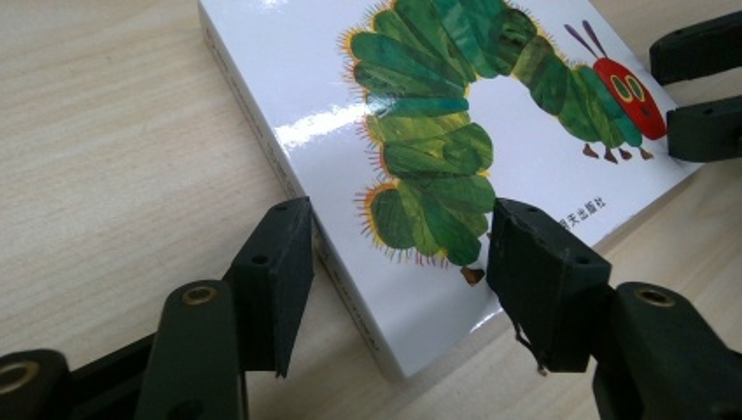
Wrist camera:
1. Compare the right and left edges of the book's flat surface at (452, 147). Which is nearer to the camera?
left
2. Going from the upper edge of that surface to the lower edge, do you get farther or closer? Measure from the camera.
closer
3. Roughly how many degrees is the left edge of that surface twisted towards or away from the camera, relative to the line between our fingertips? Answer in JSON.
{"direction": "towards", "degrees": 16}
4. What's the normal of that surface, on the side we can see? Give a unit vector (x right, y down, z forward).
[0.28, -0.33, -0.90]
